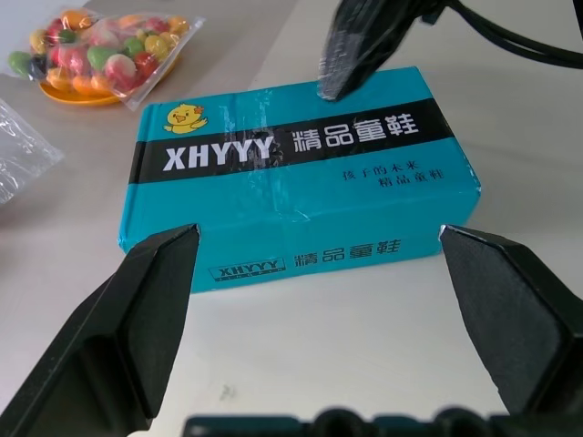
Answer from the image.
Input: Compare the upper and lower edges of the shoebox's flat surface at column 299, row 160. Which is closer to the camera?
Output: The lower edge
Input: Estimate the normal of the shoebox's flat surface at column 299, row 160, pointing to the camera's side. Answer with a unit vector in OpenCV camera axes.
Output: x=-0.09, y=-0.54, z=-0.84
